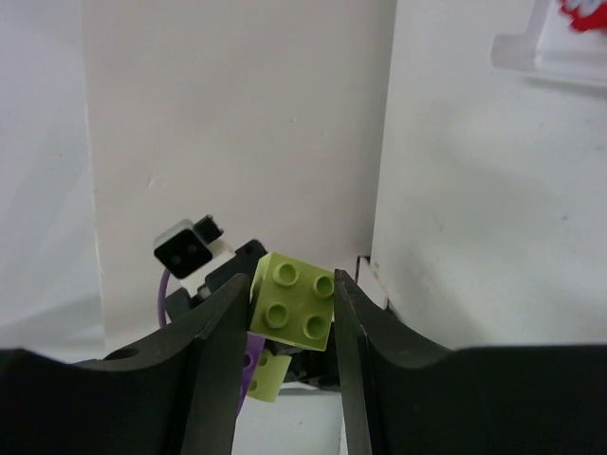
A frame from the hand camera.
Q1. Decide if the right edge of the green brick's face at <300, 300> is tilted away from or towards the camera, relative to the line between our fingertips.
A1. away from the camera

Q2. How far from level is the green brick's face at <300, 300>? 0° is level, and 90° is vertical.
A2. 79°

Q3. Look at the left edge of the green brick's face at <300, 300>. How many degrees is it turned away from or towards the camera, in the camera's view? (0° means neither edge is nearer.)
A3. 15° towards the camera

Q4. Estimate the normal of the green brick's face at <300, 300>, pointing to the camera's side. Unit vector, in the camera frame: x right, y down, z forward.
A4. [0.27, -0.23, -0.94]

